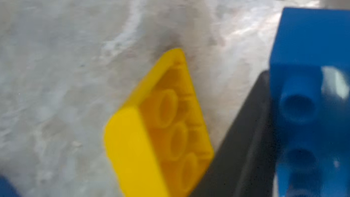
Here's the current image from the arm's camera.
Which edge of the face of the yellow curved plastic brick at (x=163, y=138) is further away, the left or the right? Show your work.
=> Normal (right, down, forward): x=0.83, y=-0.02, z=-0.56
Result: Right
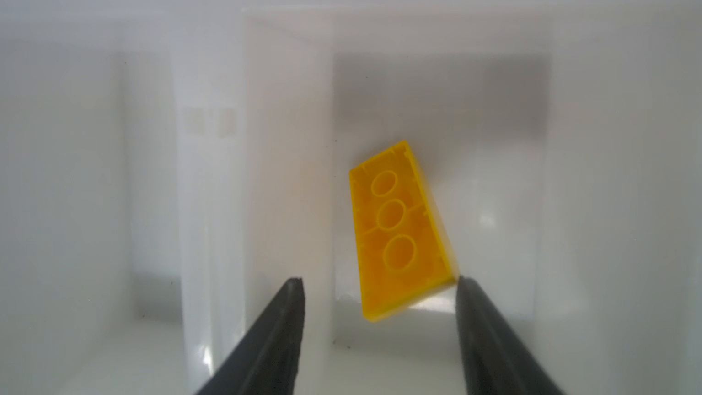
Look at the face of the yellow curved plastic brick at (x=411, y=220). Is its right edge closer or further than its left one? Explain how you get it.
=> Normal (right, down, forward): x=-0.53, y=-0.54, z=-0.65
Result: Closer
